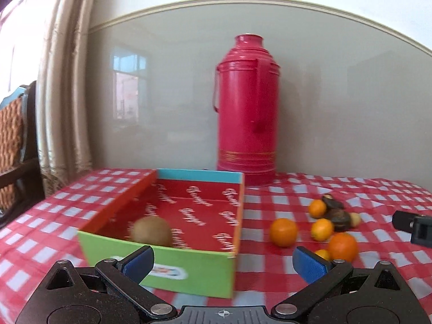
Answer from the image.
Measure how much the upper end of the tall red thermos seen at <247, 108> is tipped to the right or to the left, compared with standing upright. 0°.
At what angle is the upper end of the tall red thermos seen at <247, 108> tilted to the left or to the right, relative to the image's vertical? 1° right.
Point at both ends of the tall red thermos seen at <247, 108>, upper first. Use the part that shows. <248, 33> and <244, 185>
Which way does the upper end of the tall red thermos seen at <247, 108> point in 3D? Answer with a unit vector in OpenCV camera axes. [0.00, -0.96, -0.27]
